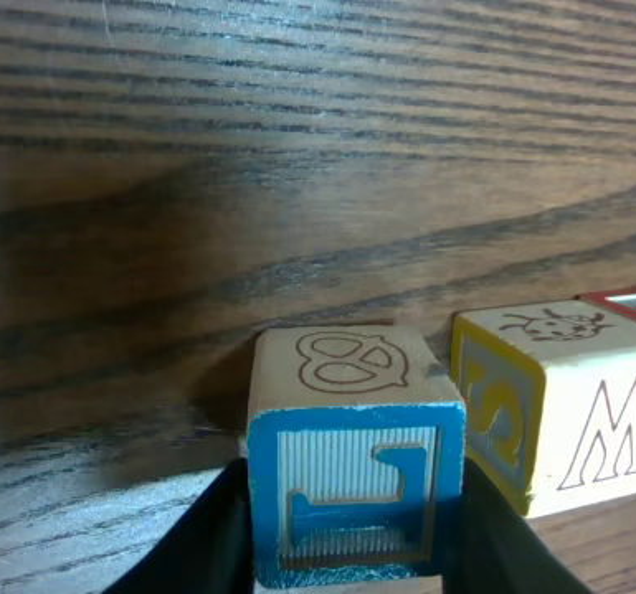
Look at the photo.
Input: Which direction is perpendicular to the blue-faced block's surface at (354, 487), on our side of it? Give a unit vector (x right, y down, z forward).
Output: [0.05, 0.21, -0.98]
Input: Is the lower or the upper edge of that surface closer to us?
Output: upper
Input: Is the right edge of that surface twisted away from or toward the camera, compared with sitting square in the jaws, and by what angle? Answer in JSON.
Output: {"direction": "away", "degrees": 6}
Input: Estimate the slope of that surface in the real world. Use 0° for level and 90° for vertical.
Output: 13°
